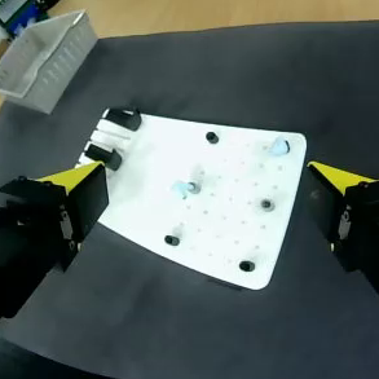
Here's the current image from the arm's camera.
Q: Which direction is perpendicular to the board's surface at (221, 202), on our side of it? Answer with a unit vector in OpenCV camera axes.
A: [-0.44, -0.30, -0.85]
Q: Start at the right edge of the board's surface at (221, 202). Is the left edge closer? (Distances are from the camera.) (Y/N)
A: N
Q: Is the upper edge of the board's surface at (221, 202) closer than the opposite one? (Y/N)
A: N
